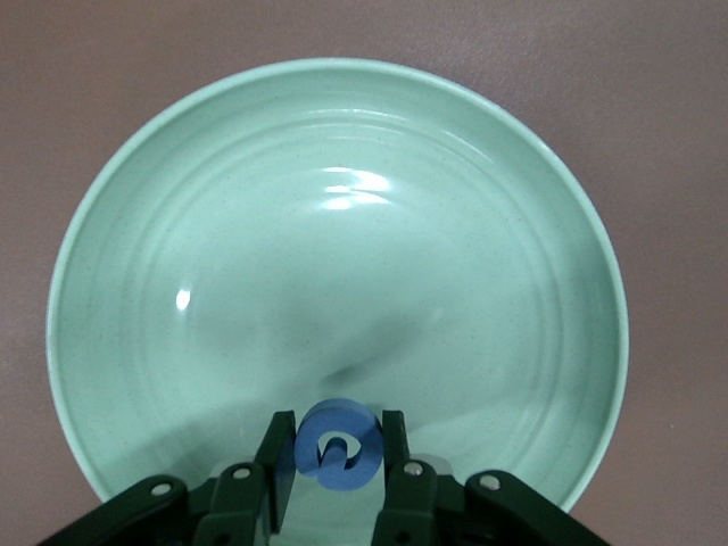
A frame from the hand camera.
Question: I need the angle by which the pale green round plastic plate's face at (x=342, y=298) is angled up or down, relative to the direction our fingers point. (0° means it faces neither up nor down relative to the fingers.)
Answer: Down by 3°.

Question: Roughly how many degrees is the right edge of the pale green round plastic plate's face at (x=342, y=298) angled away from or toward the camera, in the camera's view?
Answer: Toward the camera by 4°.

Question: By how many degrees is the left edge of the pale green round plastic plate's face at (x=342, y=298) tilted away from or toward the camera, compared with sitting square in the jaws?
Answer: Away from the camera by 1°.

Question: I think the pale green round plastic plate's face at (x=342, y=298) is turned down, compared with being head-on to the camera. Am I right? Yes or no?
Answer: Yes.

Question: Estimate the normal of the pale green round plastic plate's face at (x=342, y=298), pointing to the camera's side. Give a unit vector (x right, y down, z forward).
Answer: (-0.01, 0.16, -0.99)

